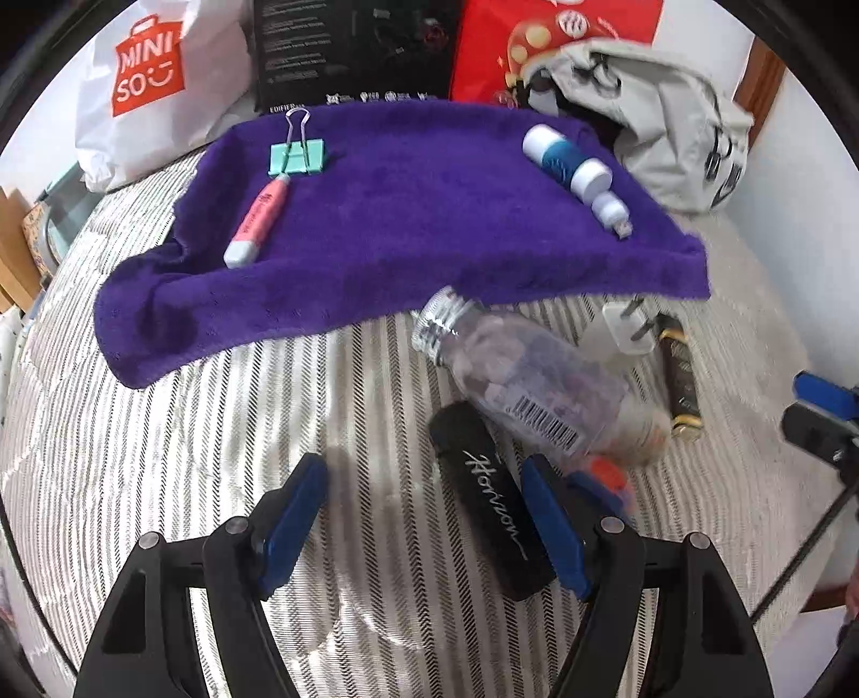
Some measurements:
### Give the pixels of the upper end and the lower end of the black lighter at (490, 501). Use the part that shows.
(443, 408) and (537, 592)

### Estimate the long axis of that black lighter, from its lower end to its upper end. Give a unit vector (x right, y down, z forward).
[-0.42, -0.77, 0.48]

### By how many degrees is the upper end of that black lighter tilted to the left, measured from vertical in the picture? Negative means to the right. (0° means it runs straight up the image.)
27

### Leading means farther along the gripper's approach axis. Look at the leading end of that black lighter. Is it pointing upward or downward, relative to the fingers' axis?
up

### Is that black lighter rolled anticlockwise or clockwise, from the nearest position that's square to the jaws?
anticlockwise

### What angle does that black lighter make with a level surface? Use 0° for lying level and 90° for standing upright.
5°

